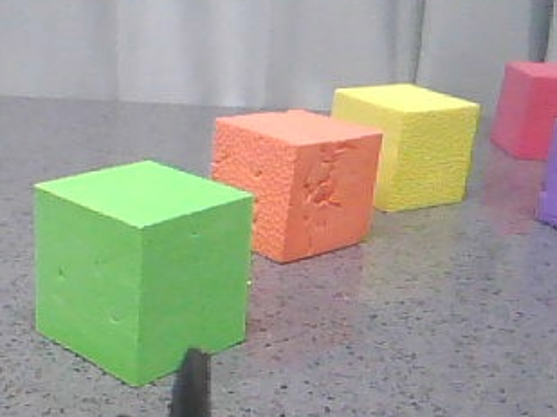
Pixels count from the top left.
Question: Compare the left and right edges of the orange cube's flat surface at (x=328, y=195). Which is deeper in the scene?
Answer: Right

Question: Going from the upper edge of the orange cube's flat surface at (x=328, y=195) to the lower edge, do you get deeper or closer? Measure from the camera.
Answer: Deeper

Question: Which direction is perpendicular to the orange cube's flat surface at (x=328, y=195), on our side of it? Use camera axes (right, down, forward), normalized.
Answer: x=0.66, y=0.29, z=-0.69

